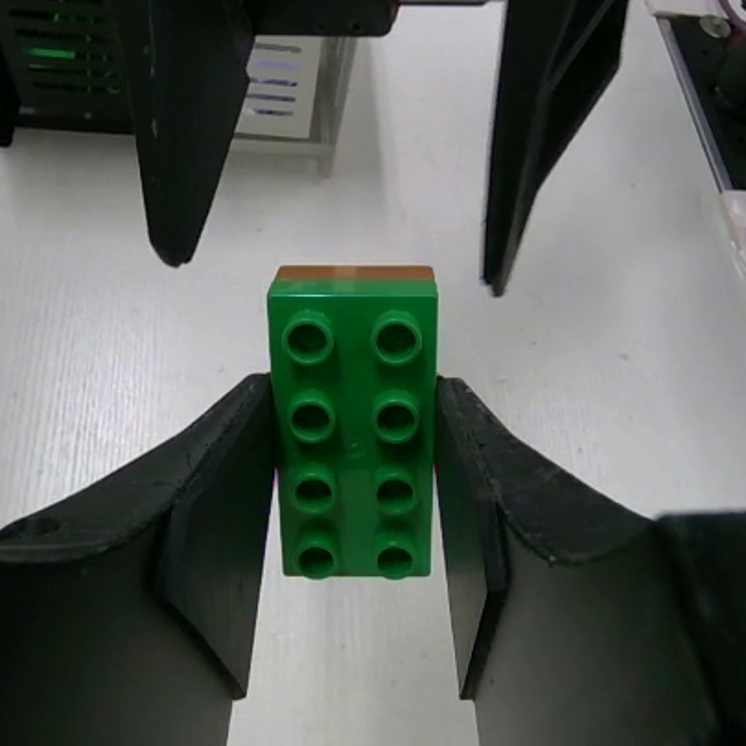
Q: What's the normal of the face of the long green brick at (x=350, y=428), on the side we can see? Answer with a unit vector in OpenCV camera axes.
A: (-0.03, 0.42, -0.91)
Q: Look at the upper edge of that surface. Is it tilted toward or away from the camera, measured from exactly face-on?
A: Toward the camera.
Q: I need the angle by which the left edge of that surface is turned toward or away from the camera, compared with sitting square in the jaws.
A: Away from the camera by 1°.
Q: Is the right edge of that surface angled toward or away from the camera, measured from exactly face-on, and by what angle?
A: Toward the camera by 3°.
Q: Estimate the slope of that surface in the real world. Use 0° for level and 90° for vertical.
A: 51°.
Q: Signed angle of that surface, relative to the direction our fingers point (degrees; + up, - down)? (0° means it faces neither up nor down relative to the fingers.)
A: 31
